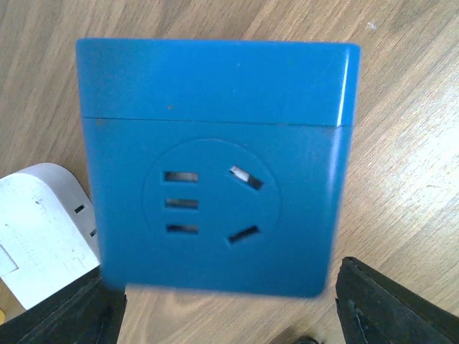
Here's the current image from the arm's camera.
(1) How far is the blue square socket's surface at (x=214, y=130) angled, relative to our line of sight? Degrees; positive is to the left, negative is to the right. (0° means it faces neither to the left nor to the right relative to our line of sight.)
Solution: 7
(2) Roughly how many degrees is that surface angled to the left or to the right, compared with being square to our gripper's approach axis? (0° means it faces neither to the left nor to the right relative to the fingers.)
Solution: 4 degrees left
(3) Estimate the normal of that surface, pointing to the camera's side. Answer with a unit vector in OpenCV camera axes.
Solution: [-0.07, 0.28, -0.96]
